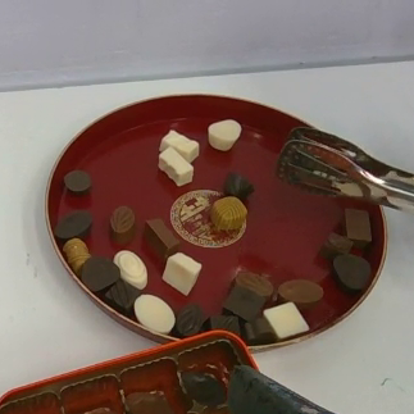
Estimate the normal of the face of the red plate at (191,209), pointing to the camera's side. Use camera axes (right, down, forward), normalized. [0.18, -0.67, -0.72]
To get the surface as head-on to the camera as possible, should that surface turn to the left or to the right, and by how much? turn it to the left by 12 degrees
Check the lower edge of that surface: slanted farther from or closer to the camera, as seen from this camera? closer to the camera
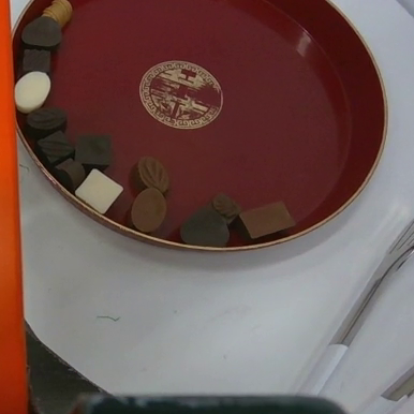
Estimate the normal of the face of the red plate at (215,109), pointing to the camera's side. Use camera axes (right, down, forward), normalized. [0.38, -0.43, -0.82]
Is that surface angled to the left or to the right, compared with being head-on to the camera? to the right
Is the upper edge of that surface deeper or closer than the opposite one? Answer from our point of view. deeper
